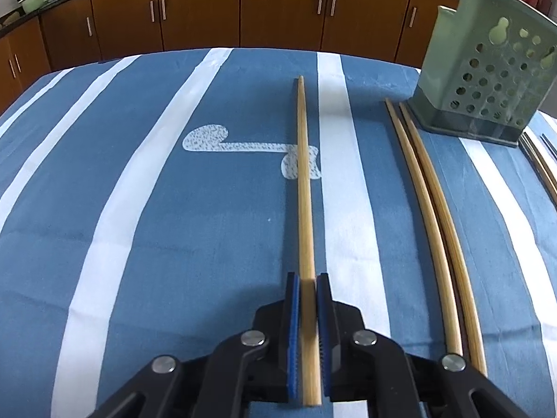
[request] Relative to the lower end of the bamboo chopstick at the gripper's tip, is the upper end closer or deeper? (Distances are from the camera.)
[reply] deeper
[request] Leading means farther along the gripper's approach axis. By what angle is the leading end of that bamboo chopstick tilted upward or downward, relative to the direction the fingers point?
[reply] 35 degrees upward
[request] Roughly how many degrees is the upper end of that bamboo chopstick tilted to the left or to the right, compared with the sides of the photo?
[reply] 2 degrees to the left
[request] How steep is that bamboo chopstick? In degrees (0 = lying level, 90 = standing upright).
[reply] 1 degree
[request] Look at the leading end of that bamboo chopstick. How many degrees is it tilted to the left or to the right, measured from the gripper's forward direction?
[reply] 2 degrees to the left
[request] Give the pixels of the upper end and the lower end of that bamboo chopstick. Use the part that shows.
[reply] column 300, row 75 and column 311, row 406
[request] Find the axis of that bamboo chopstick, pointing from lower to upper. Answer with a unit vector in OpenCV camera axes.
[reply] [0.03, -0.76, 0.64]
